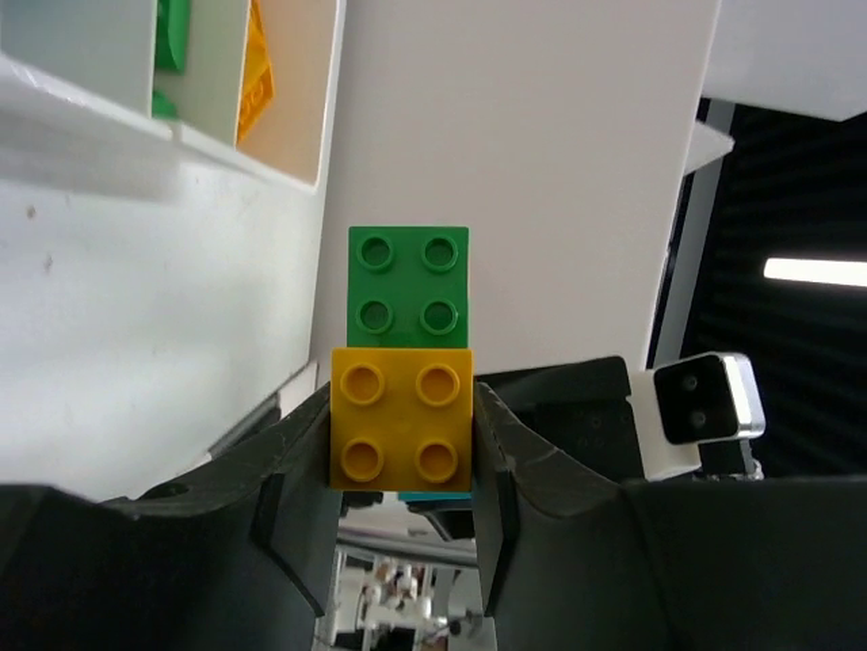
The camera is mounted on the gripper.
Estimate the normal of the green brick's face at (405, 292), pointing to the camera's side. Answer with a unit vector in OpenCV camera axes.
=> (0.01, -0.11, -0.99)
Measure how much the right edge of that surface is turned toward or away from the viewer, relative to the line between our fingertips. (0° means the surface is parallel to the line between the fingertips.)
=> 1 degree away from the viewer
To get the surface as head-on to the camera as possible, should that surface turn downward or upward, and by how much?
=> Turn it 10 degrees downward
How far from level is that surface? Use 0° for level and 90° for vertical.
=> 90 degrees
